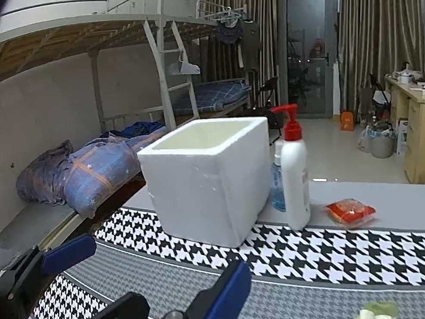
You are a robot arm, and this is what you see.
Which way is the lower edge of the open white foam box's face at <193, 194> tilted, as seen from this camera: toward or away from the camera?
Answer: away
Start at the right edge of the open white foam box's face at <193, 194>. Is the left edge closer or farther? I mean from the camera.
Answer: farther
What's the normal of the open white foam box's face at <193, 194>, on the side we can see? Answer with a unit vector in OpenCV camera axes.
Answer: x=-0.52, y=0.40, z=-0.76
